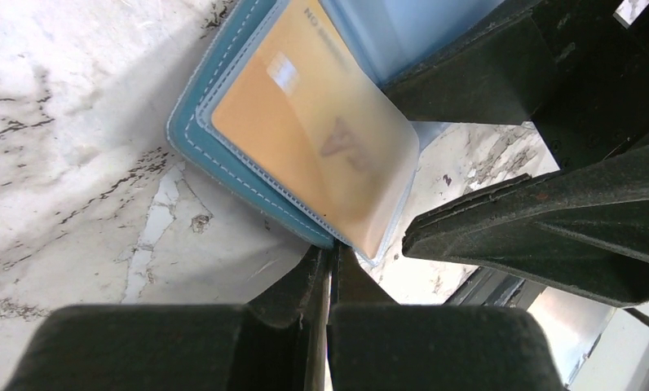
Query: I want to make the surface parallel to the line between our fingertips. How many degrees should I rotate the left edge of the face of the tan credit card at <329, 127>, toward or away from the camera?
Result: turn it away from the camera by 47 degrees
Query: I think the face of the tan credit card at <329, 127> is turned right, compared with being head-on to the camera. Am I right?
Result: yes
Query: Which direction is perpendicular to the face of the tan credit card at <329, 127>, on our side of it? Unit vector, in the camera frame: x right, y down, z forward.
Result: (0.70, 0.11, -0.71)
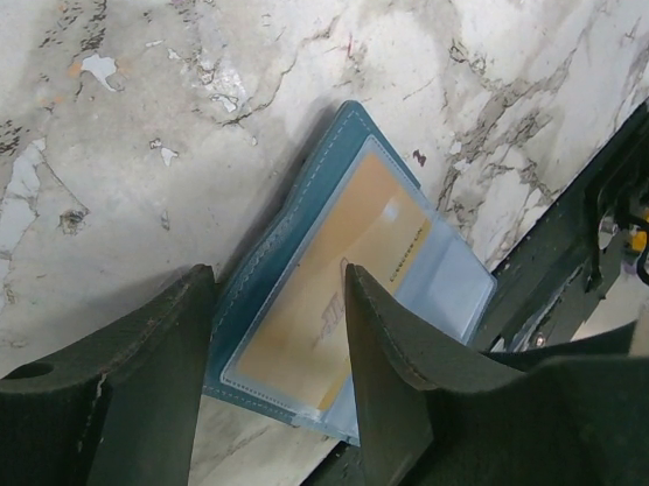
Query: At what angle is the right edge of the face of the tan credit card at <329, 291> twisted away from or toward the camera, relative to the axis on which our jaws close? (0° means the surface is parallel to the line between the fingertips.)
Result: away by 39 degrees
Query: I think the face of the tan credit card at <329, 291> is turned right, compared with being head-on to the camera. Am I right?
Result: yes
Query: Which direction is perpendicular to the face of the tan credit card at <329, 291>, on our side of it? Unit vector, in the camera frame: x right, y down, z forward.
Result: (0.66, 0.29, -0.69)
